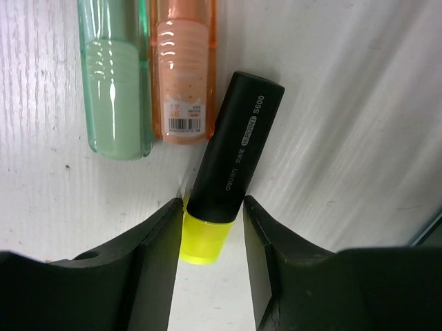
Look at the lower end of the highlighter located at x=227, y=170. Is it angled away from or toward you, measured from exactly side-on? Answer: away
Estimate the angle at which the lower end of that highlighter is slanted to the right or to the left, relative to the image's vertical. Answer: left by 21°
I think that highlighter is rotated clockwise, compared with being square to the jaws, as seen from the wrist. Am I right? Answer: yes
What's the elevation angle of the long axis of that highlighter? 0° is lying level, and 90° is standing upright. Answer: 5°
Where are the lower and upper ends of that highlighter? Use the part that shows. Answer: x=191, y=263 and x=263, y=78
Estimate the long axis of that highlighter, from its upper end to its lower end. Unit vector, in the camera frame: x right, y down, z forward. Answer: (-0.33, 0.87, 0.37)
